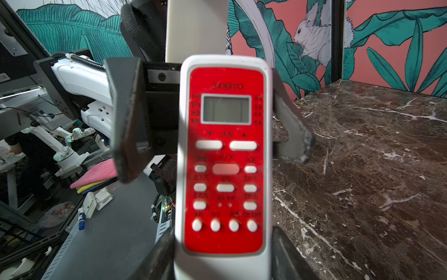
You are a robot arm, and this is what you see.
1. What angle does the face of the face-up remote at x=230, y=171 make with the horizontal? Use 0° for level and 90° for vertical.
56 deg
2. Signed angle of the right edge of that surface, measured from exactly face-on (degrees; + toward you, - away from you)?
-7
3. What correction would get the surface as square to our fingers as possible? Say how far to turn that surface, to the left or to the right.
Turn it 4 deg to the left
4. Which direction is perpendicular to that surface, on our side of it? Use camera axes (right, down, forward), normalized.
(0.08, -0.10, -0.99)
